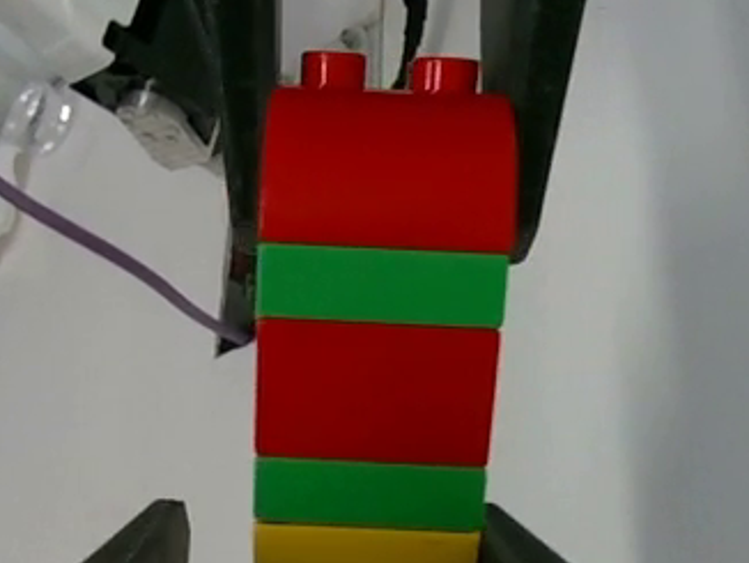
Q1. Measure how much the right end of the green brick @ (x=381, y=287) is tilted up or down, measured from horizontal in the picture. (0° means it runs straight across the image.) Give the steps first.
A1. Ends: right (x=505, y=296); left (x=259, y=278)
Result: Down by 4 degrees

